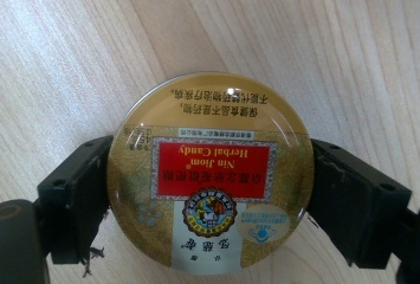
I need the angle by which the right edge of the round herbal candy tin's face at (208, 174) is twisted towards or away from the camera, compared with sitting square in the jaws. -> 1° away
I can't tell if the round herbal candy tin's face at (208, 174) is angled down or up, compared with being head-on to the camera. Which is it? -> down
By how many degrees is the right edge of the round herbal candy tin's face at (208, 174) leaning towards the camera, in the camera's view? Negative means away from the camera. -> -7
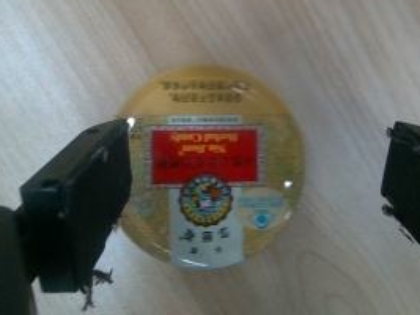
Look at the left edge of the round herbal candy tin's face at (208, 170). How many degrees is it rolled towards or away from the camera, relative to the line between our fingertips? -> 5° towards
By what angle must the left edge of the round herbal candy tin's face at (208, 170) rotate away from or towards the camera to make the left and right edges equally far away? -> turn it 3° away from the camera
